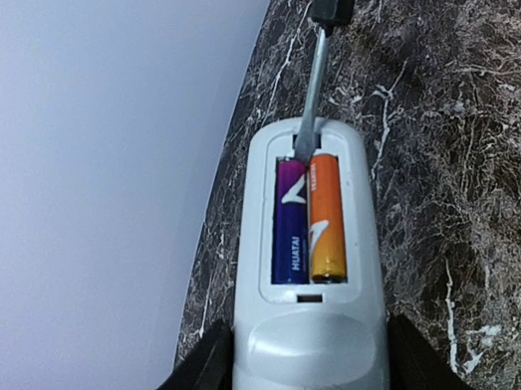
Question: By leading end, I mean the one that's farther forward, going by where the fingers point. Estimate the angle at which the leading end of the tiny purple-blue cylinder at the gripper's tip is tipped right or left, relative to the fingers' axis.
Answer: 1 degree right.

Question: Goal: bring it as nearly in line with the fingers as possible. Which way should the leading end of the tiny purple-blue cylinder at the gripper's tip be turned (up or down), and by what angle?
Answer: Turn it 30 degrees down.

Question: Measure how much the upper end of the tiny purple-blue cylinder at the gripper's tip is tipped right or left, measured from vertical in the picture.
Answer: 2 degrees right.

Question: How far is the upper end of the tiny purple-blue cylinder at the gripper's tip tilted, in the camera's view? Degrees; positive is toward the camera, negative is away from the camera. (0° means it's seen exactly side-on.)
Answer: -25

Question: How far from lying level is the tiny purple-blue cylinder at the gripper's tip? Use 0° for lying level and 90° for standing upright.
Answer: 5 degrees.

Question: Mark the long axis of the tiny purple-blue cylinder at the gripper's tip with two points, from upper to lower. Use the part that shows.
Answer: [293, 159] and [289, 284]

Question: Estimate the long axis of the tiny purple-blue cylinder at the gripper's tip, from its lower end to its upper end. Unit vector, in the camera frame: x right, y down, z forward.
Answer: x=0.08, y=-0.87, z=0.48

